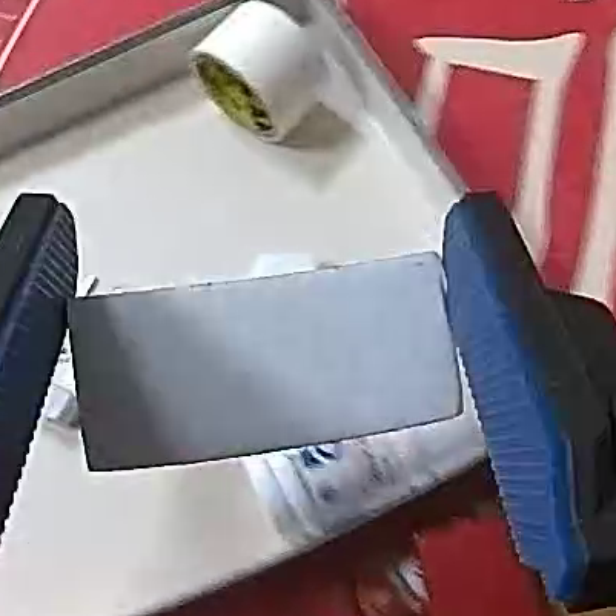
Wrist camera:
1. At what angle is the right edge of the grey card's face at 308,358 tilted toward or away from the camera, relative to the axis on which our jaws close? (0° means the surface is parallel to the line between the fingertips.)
3° away from the camera
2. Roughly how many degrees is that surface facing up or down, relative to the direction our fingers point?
38° up
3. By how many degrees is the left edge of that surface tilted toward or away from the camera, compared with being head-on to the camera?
6° toward the camera
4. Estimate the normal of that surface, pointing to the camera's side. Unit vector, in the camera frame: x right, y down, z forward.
x=0.11, y=-0.05, z=-0.99
